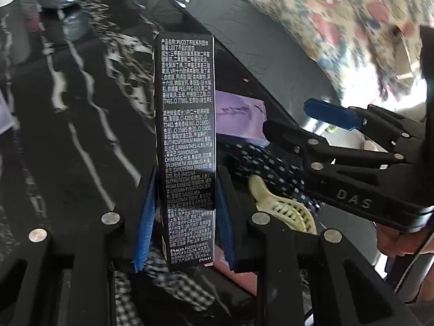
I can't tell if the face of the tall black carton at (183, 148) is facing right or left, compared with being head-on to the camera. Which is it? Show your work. Normal (right, down, forward): [0.42, 0.26, -0.87]
Result: Right
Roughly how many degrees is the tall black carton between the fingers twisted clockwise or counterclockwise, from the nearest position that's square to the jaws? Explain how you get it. Ends: upper (182, 32); lower (190, 268)
Axis, lower to upper (right, down, forward): [-0.01, -0.96, -0.29]
Fingers: [-0.14, -0.47, 0.87]
Result: 2° counterclockwise
